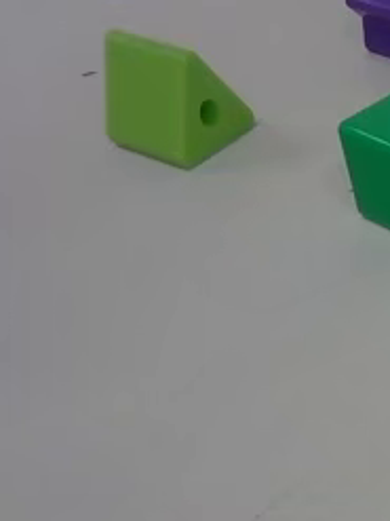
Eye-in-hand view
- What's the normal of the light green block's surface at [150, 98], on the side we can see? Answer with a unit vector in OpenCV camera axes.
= [-0.65, 0.40, -0.64]
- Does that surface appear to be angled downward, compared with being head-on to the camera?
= Yep
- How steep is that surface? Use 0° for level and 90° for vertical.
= 80°
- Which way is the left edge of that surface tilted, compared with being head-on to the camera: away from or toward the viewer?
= Away from the viewer
